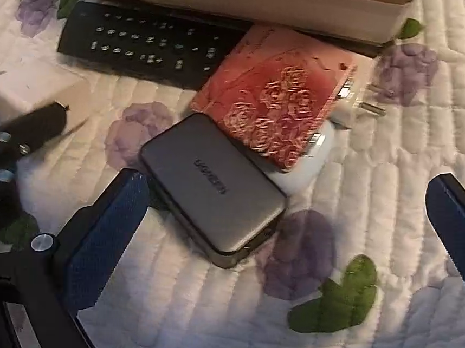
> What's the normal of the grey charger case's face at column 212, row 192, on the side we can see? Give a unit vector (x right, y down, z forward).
(-0.07, -0.34, -0.94)
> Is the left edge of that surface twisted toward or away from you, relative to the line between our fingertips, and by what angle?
Toward by 4°.
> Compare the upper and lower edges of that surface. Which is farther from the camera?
Upper.
